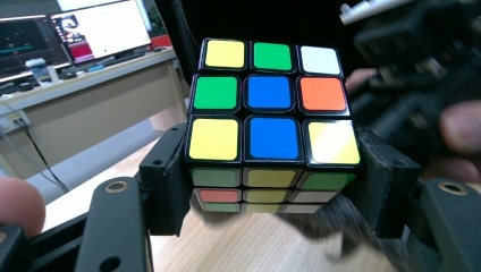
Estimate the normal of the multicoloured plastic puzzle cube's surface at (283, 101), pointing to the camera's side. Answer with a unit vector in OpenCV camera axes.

[0.04, -0.42, -0.90]

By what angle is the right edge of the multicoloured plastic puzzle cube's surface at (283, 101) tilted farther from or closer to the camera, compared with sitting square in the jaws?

2° farther.

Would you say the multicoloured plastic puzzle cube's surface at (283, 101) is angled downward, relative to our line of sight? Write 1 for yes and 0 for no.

0

